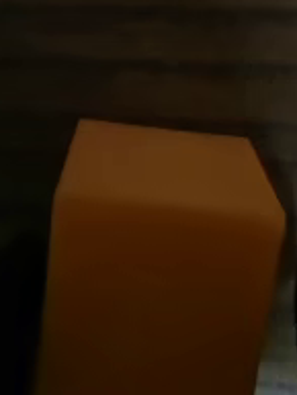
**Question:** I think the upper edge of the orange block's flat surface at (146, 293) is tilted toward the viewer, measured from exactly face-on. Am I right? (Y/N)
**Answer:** Y

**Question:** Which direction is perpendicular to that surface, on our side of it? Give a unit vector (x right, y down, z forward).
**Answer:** [0.02, 0.36, -0.93]

